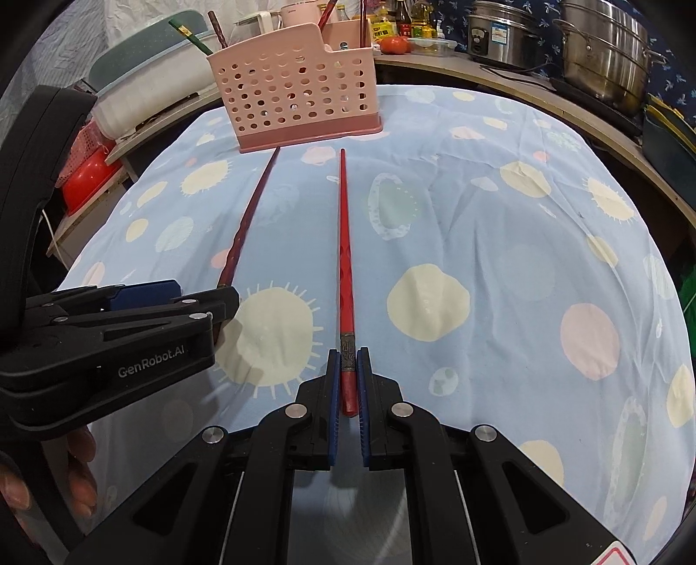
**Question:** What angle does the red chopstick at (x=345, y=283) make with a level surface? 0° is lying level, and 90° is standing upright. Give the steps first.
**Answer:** Ends: upper (x=342, y=149); lower (x=349, y=417)
Axis, lower to upper (right, down, forward): [-0.03, -0.79, 0.61]
Up: [-0.15, -0.57, -0.81]
Result: 2 degrees

